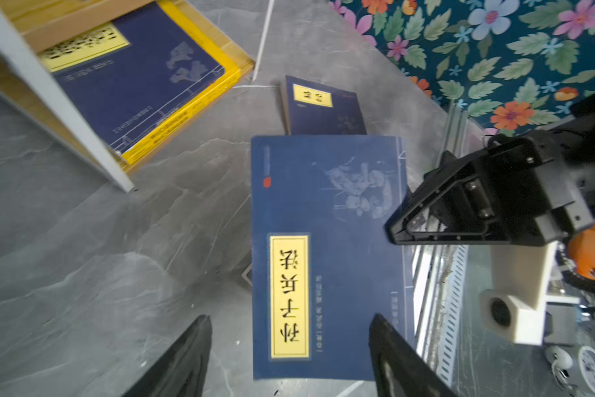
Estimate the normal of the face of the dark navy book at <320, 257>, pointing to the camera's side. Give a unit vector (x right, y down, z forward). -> x=0.06, y=-0.10, z=-0.99
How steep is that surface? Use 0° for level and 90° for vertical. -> 24°
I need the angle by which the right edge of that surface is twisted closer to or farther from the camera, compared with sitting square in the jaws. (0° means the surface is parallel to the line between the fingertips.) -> 2° farther
